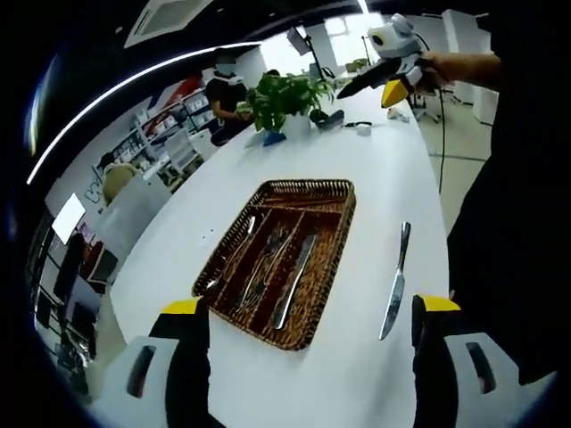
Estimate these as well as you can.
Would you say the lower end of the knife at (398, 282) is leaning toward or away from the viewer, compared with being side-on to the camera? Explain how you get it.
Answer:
Ends: lower (383, 340); upper (406, 222)
Axis, upper to lower (right, down, forward): (-0.44, 0.72, -0.53)
Result: Toward
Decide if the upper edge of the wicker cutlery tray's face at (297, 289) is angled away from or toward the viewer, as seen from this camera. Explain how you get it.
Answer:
Normal (right, down, forward): (-0.35, -0.68, -0.64)
Result: Away
